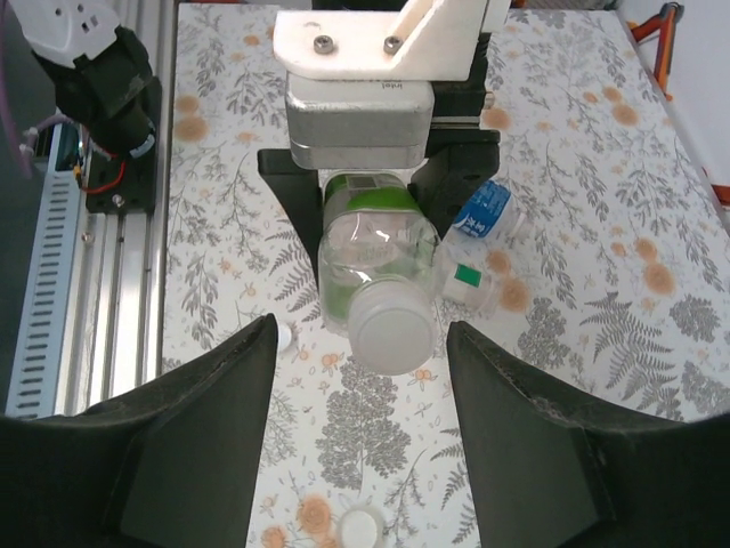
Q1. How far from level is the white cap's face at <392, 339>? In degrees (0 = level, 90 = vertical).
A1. 49 degrees

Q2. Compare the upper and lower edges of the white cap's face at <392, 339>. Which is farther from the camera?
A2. The lower edge

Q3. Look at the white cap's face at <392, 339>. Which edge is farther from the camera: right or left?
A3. The right edge

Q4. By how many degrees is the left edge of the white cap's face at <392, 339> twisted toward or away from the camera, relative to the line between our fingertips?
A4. 5 degrees toward the camera

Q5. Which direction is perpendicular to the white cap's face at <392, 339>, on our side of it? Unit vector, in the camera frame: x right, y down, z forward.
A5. x=0.08, y=0.43, z=-0.90

